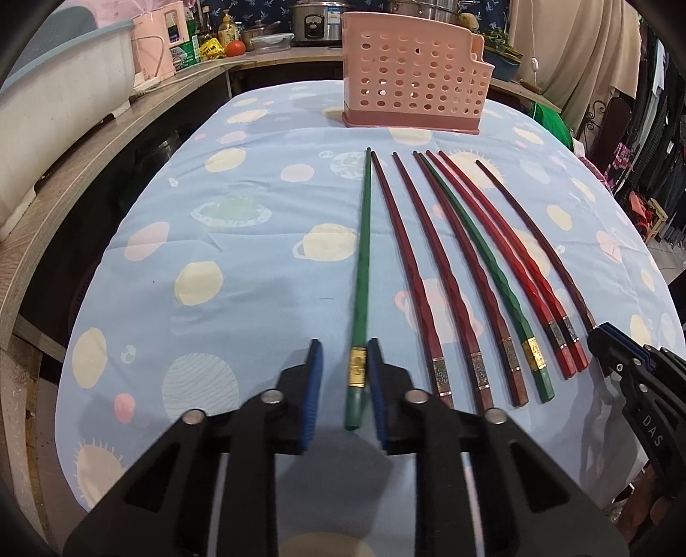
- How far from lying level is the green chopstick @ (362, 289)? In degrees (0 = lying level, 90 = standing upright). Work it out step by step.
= Ends: upper (368, 147); lower (352, 430)
Axis, lower to upper (right, down, forward): x=0.09, y=-0.82, z=0.56
Up: x=0.00, y=-0.56, z=-0.83
Result: 0°.
